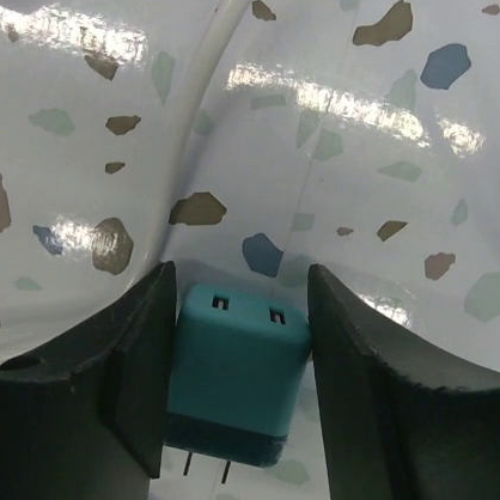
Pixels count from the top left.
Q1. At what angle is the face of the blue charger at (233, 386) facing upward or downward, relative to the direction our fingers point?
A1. upward by 39°

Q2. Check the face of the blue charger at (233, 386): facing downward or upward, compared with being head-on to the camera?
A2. downward

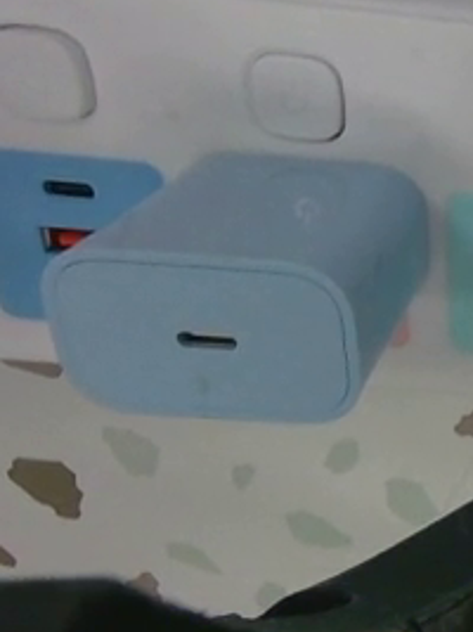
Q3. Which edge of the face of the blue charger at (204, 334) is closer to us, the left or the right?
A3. the right edge

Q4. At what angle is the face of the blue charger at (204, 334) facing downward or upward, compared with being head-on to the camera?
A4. downward by 31°

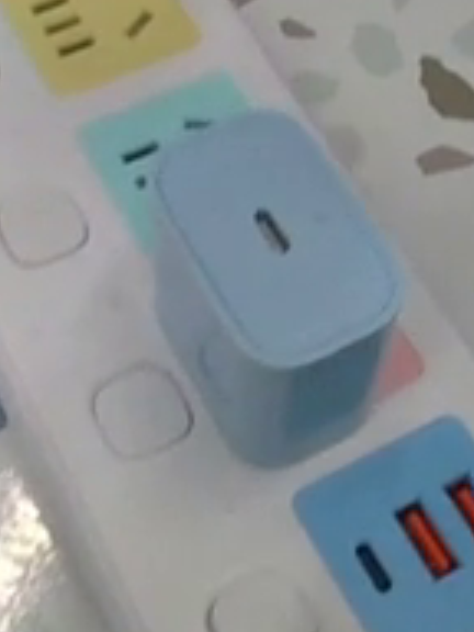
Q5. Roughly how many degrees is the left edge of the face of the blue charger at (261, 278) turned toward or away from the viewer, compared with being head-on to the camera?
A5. toward the viewer by 1°

